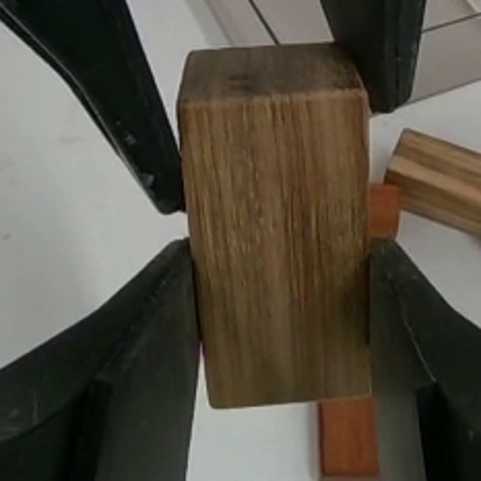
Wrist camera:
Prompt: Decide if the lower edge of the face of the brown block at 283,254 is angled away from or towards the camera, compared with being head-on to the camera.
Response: Away from the camera.

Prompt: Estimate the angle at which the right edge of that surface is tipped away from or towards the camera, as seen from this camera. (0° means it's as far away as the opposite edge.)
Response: 4 degrees away from the camera.

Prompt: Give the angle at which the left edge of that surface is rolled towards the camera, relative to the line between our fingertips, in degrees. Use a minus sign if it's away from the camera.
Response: 6

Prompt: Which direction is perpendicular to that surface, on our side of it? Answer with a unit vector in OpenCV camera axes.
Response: x=0.02, y=0.45, z=-0.89

